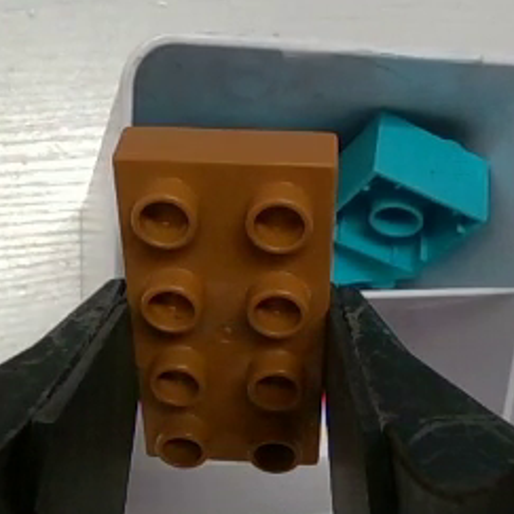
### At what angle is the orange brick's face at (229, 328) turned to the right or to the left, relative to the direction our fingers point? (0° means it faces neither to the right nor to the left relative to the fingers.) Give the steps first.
Normal (right, down, forward): (-0.05, 0.59, -0.81)
Fingers: (0.01, -0.81, 0.59)
Result: 2° left

